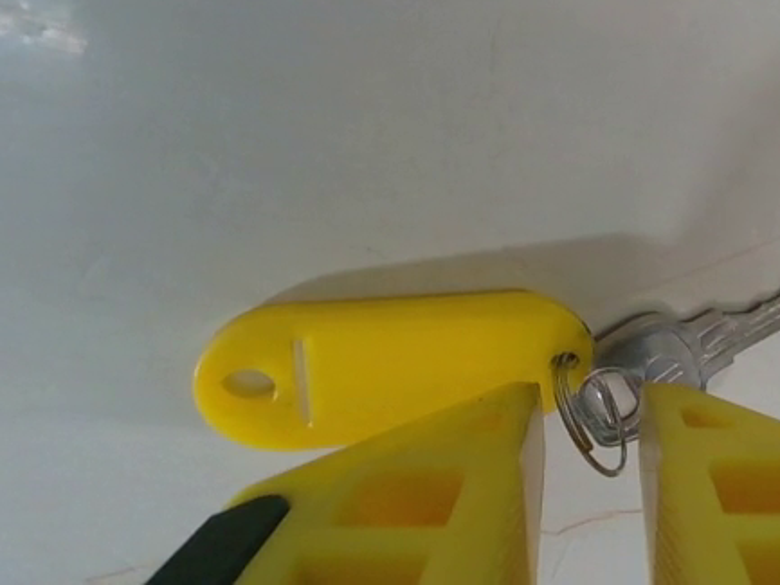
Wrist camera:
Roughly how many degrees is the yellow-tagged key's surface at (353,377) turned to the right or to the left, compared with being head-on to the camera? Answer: Right by 2°.
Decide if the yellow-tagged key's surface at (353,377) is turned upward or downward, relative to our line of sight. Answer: Down.
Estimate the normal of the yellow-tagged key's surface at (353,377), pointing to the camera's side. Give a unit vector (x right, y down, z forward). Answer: (0.05, 0.56, -0.82)
